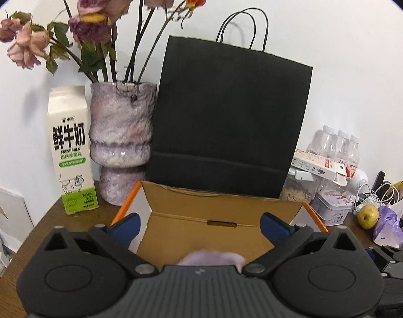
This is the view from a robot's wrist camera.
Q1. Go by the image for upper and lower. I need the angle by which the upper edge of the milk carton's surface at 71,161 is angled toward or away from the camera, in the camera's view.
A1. 21° toward the camera

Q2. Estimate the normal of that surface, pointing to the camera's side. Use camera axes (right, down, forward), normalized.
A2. (0.64, 0.35, -0.69)

